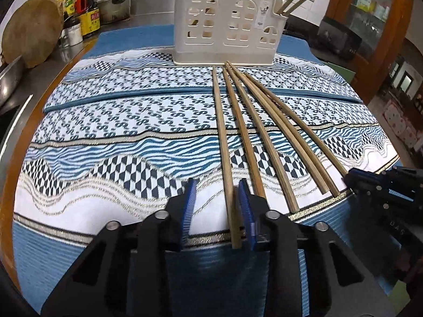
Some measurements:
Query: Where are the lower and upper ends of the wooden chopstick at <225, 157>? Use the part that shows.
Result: <236, 248> and <213, 66>
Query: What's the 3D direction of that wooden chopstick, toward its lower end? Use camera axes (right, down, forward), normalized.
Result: x=0.06, y=0.86, z=-0.51
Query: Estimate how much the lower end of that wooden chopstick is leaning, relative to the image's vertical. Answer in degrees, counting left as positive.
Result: -7
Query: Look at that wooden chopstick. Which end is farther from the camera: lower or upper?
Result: upper
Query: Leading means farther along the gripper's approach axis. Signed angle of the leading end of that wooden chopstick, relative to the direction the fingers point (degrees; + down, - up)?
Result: -38
